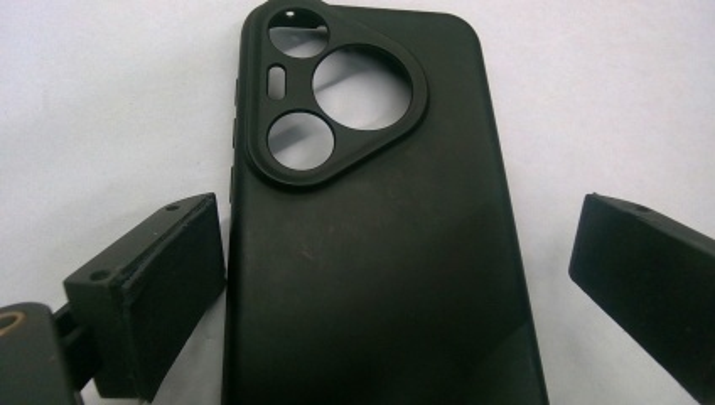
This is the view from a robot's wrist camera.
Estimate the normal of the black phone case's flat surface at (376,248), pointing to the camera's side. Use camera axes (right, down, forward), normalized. x=0.12, y=-0.30, z=-0.95
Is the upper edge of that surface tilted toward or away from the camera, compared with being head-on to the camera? away
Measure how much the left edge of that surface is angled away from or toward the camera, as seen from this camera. 10° toward
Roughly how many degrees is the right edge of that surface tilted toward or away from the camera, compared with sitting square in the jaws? 7° away
